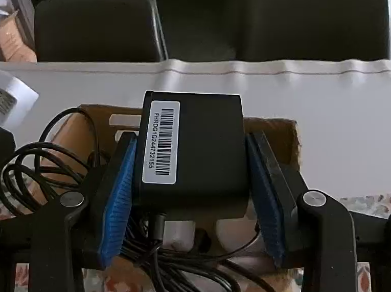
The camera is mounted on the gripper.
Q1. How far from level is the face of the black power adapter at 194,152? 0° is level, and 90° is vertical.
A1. 16°

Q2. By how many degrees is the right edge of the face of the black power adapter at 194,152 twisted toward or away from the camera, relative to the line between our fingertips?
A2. 5° away from the camera

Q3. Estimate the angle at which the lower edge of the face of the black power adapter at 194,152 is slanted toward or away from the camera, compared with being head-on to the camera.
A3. 30° toward the camera

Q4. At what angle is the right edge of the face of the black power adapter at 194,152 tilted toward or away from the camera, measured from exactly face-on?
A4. 7° away from the camera

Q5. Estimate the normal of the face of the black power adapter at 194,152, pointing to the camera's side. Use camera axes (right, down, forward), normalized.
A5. (0.11, -0.51, -0.86)

